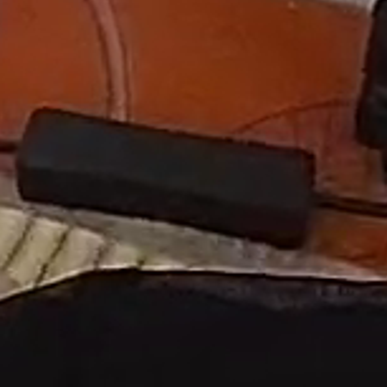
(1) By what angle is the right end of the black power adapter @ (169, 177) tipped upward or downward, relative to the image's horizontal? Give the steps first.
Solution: Ends: right (322, 204); left (15, 152)
Result: 10° down.
